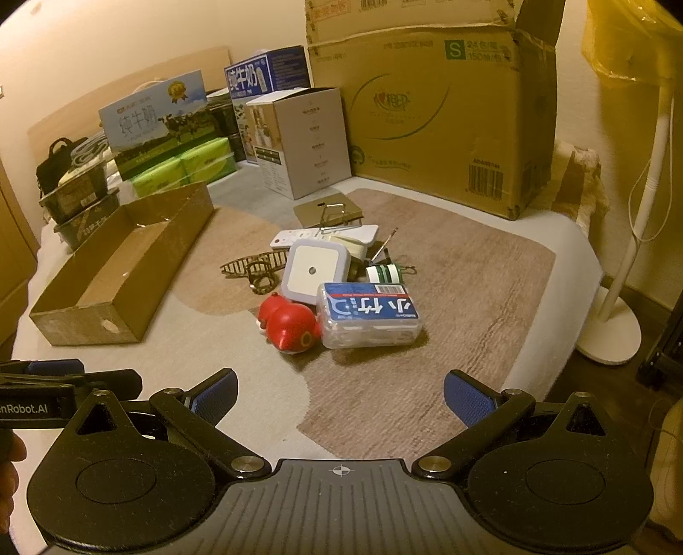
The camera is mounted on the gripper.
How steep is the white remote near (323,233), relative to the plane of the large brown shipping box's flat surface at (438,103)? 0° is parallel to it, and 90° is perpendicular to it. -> 28°.
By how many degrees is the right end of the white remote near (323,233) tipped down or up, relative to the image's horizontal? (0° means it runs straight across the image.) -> 4° up.
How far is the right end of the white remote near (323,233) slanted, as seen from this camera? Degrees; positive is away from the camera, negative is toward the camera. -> -27
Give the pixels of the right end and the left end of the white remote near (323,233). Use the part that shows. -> (378,231) and (269,237)
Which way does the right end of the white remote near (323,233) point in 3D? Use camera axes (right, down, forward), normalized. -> (0.92, 0.00, -0.39)
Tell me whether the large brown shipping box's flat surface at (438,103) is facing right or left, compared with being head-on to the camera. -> Left.
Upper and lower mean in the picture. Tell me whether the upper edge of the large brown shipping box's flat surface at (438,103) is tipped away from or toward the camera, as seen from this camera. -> Toward.
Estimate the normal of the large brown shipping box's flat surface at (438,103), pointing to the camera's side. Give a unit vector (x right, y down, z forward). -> (-0.71, 0.51, -0.48)
